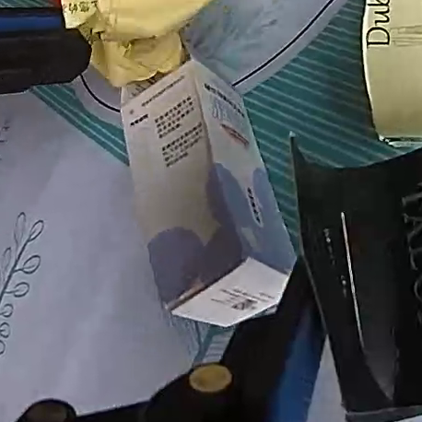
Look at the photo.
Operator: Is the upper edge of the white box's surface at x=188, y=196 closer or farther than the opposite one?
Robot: Farther
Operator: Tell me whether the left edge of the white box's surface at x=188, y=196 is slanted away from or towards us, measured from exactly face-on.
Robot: Away
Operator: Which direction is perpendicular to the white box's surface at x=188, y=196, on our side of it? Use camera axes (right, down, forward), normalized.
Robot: [-0.59, -0.26, -0.76]
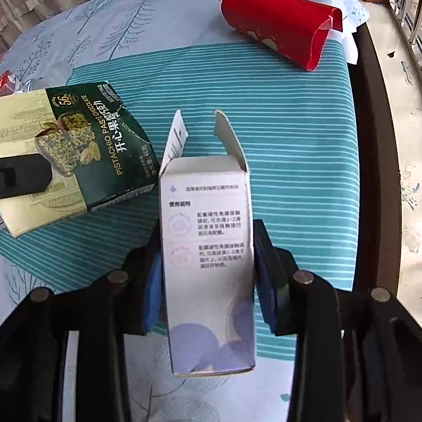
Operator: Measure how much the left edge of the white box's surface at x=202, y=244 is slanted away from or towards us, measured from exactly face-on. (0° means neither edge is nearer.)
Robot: 0°
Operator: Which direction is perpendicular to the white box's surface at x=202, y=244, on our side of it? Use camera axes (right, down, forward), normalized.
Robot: [0.03, -0.07, -1.00]
